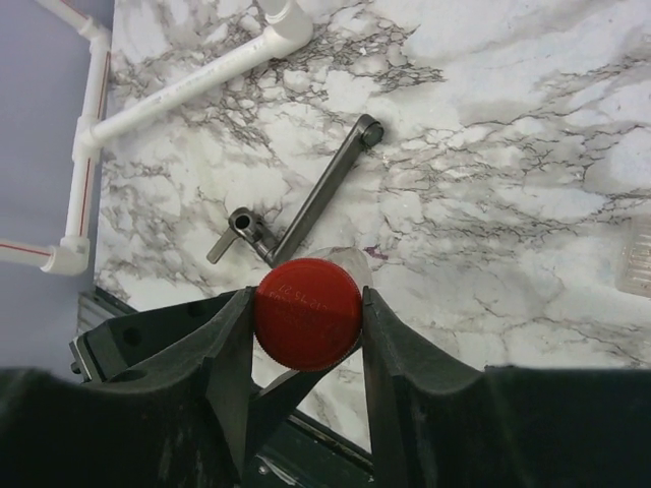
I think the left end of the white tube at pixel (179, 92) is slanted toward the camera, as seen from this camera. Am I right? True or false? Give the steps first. Ends: left (83, 142); right (269, 45)
Axis, right to left (right, down, forward): (-0.87, 0.19, 0.45)
Result: false
